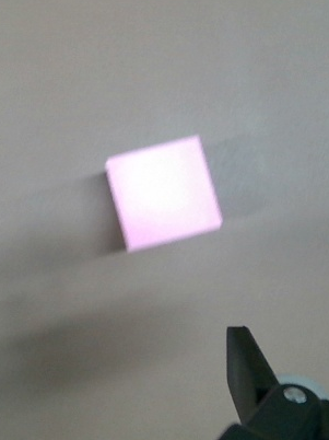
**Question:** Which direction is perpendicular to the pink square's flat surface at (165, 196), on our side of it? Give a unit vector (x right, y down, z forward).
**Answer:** (0.09, -0.01, -1.00)

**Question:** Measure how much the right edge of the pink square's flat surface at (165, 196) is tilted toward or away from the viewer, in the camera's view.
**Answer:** Away by 6 deg

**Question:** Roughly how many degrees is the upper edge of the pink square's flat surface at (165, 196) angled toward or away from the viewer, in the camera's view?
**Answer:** Away by 4 deg

